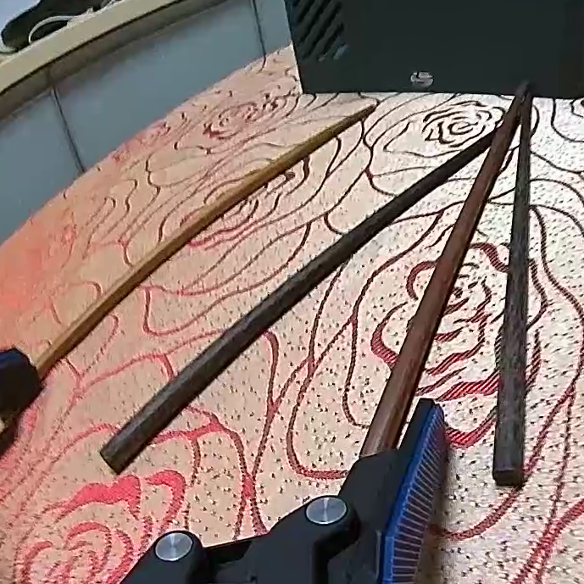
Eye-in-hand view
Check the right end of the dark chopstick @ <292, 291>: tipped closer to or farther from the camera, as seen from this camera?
Farther
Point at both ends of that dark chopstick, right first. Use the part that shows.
<496, 134> and <108, 464>
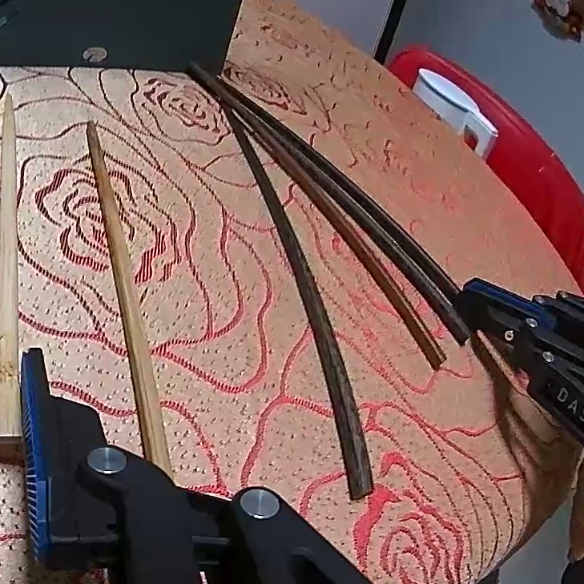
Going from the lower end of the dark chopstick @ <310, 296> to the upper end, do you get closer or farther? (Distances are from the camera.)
Farther
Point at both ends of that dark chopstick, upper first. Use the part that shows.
<225, 104> and <364, 498>
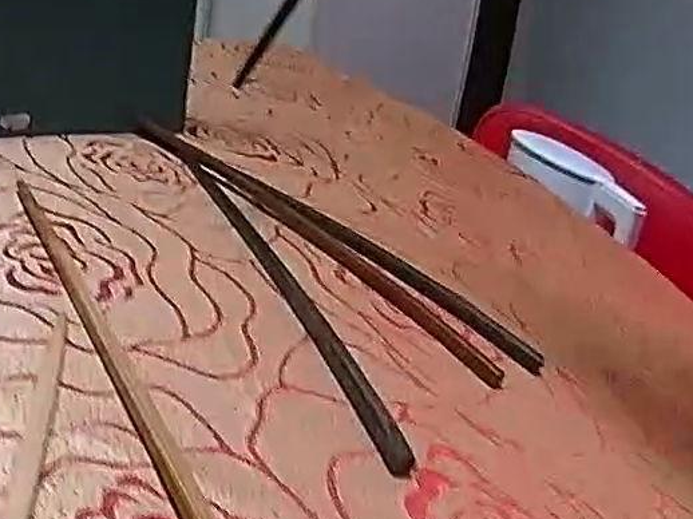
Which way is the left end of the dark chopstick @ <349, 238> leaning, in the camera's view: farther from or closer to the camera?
Farther
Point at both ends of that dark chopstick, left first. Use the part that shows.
<139, 133> and <543, 368>
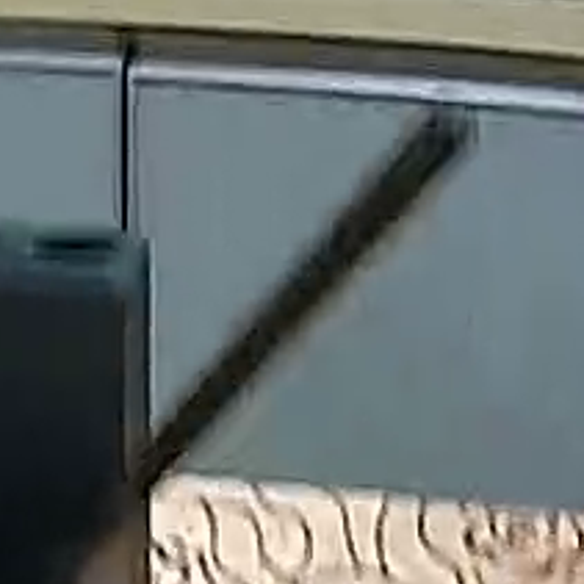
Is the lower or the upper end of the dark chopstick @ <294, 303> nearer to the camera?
Upper
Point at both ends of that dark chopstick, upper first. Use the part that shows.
<463, 114> and <126, 492>
